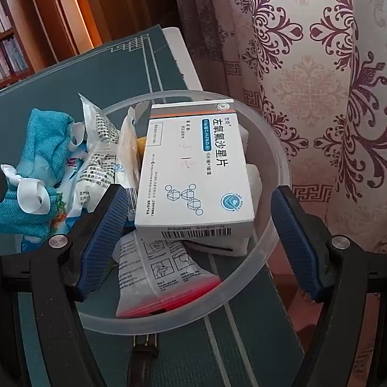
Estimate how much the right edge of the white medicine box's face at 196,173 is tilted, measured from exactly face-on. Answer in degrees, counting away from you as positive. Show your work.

Normal (right, down, forward): x=-0.11, y=-0.50, z=-0.86
Result: -7

